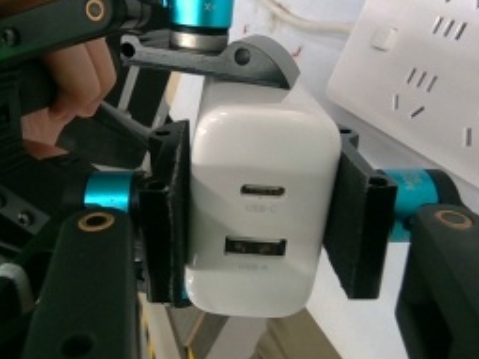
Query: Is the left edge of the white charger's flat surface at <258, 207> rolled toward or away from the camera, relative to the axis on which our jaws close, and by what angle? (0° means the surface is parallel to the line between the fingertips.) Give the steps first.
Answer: Normal (right, down, forward): x=0.06, y=0.37, z=-0.93
Line between the fingertips: x=1.00, y=0.00, z=0.08
Result: away by 1 degree
